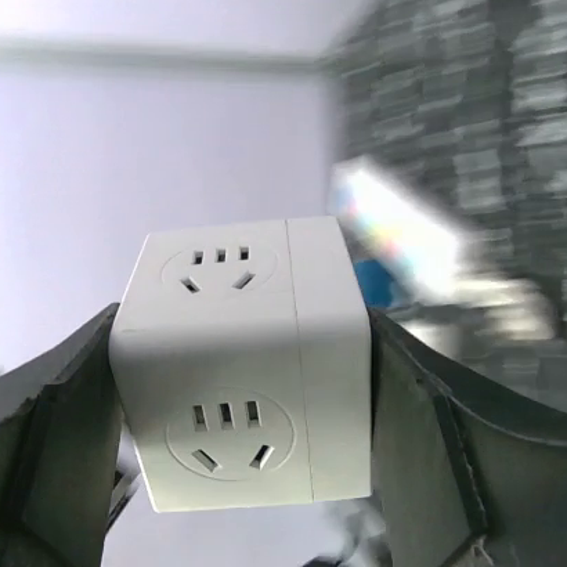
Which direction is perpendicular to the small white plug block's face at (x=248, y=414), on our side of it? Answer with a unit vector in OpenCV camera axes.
x=0.02, y=0.45, z=-0.89
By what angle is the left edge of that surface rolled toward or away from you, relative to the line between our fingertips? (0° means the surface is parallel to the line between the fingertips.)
away from me by 2°
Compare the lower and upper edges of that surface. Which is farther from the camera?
the lower edge
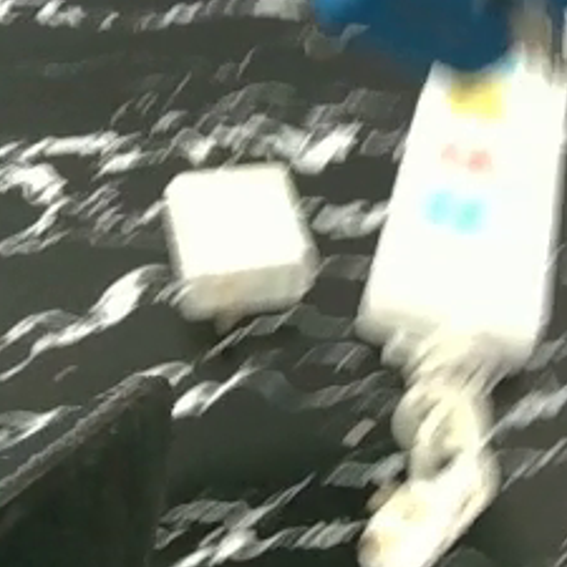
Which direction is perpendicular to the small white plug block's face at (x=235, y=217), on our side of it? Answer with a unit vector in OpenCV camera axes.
x=0.07, y=-0.63, z=-0.77
